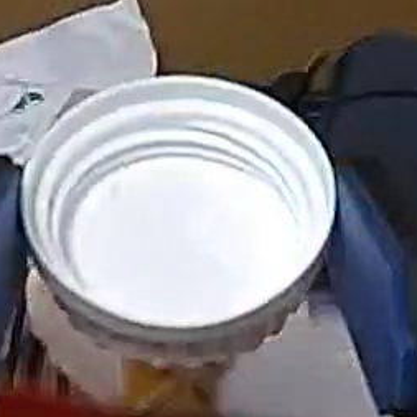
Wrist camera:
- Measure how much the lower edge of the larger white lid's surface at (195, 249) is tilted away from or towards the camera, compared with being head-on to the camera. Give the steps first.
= Normal (right, down, forward): [-0.07, -0.46, -0.88]
Result: towards by 26°
